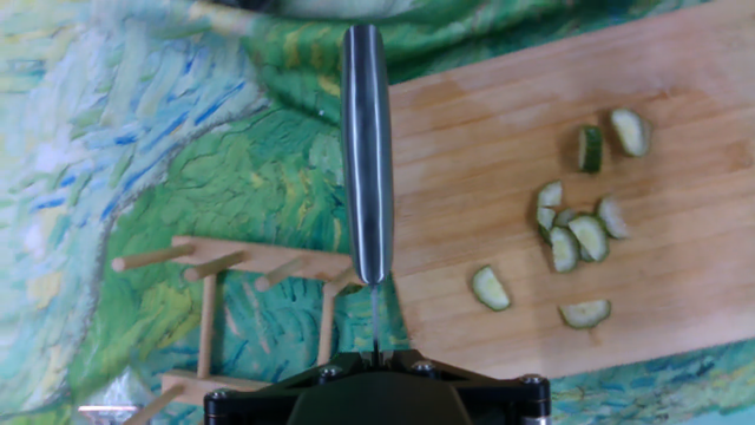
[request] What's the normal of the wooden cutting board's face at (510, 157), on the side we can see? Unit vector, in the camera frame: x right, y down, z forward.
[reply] [-0.16, 0.06, -0.99]
